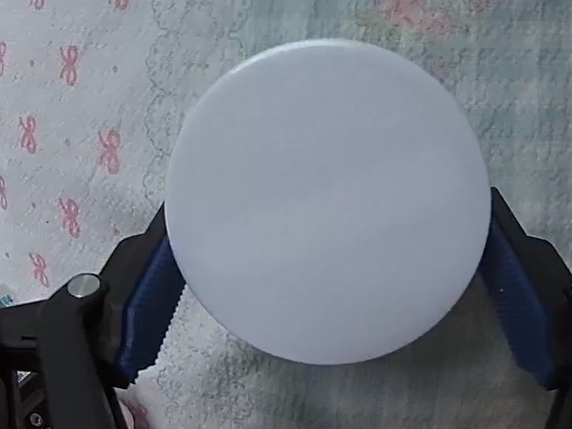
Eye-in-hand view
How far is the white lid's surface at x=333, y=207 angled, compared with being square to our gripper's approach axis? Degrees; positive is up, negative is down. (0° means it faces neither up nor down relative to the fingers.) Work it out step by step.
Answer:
Normal (right, down, forward): x=-0.26, y=0.20, z=-0.95
Fingers: x=0.09, y=-0.53, z=0.84
Result: 20
